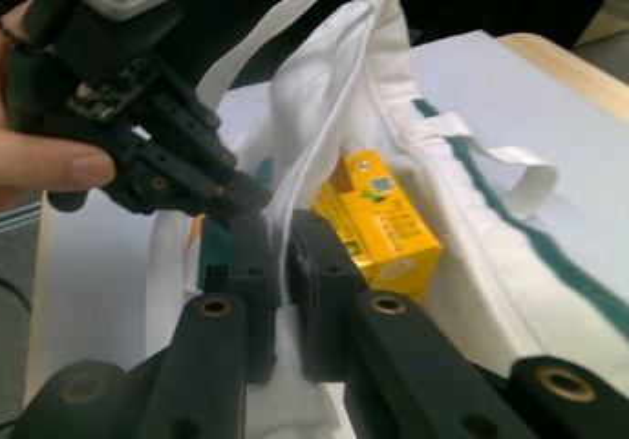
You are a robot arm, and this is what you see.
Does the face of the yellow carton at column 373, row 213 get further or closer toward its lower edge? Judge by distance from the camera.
Closer.
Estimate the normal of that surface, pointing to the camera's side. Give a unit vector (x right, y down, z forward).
(-0.05, -0.64, -0.76)
